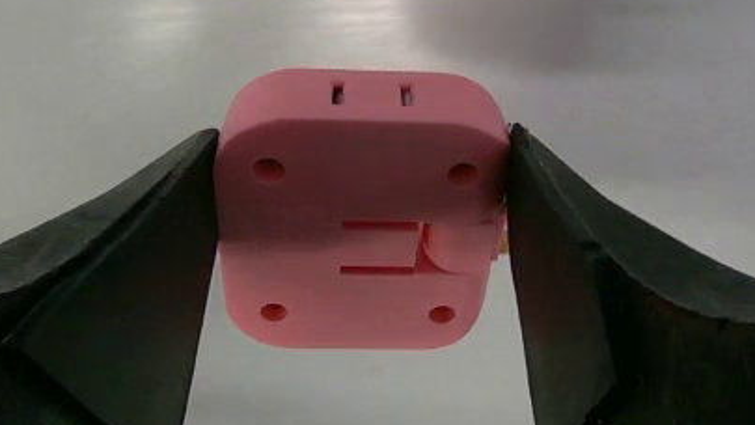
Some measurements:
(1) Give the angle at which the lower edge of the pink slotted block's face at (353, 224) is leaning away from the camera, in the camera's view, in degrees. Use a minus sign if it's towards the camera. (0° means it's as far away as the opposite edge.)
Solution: 45
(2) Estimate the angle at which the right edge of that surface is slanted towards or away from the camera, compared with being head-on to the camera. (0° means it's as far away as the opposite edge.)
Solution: 0 degrees.
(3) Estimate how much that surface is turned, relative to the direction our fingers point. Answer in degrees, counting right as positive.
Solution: 3
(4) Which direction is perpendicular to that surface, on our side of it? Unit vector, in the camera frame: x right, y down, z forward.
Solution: (0.02, 0.70, -0.72)
